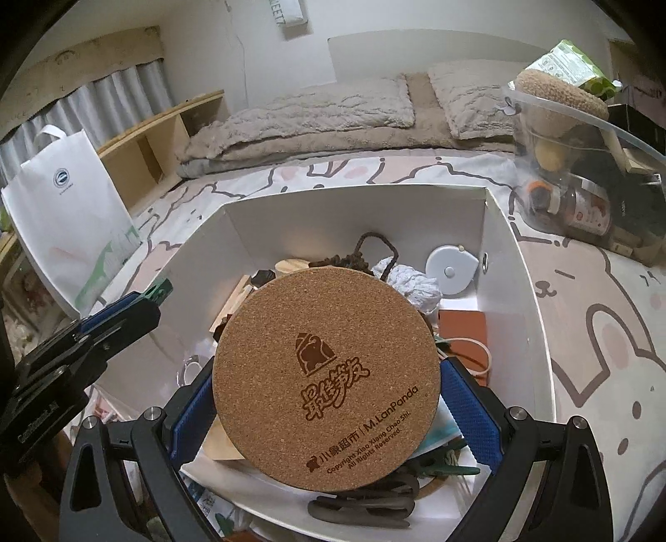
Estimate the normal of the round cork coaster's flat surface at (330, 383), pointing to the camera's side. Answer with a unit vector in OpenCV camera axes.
(0.12, -0.35, -0.93)

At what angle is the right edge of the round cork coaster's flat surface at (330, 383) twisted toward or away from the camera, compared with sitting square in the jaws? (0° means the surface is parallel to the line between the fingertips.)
8° away from the camera

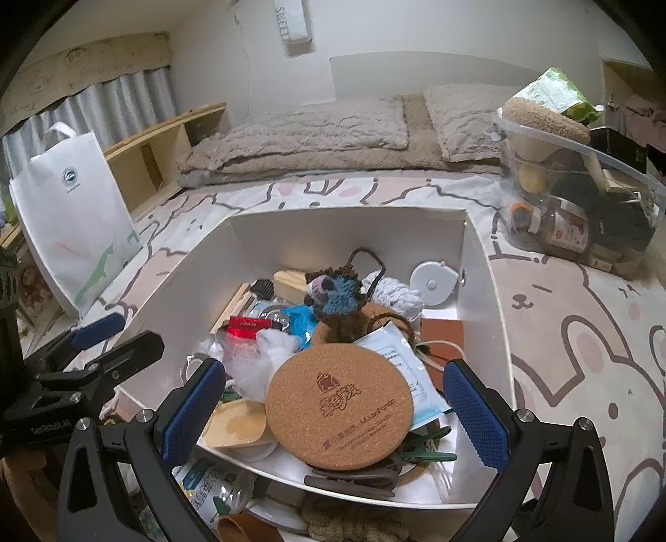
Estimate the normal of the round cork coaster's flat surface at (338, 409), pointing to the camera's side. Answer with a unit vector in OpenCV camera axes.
(0.01, -0.83, -0.55)

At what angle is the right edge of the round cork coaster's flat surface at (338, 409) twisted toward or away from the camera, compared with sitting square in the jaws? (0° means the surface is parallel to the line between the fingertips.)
1° away from the camera

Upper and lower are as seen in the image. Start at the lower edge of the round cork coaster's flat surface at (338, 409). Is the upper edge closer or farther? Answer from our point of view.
farther

